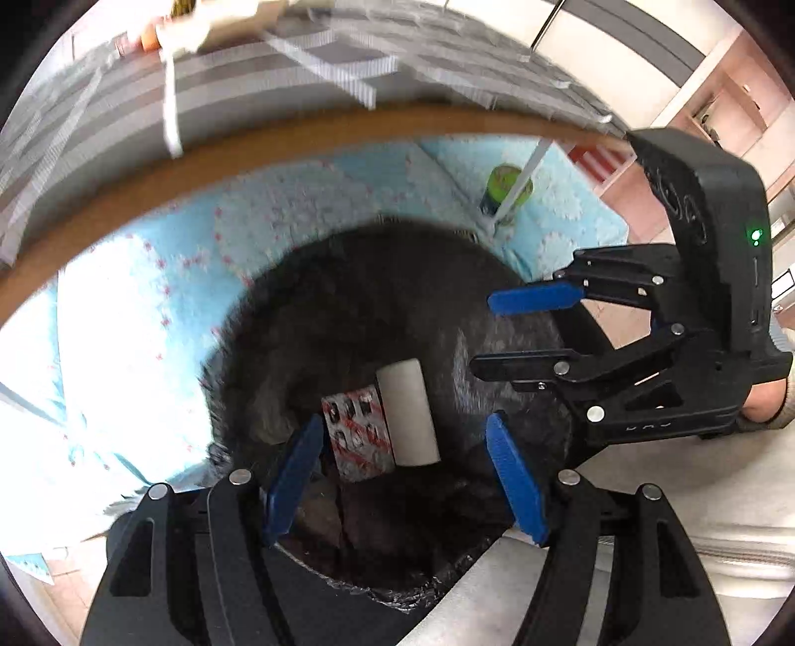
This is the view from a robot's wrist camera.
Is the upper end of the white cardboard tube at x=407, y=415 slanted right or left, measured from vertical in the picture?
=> left
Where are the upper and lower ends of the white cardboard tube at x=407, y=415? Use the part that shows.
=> x=393, y=363 and x=421, y=466
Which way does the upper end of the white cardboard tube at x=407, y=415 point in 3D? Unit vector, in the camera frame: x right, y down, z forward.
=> (-0.25, -0.92, 0.29)
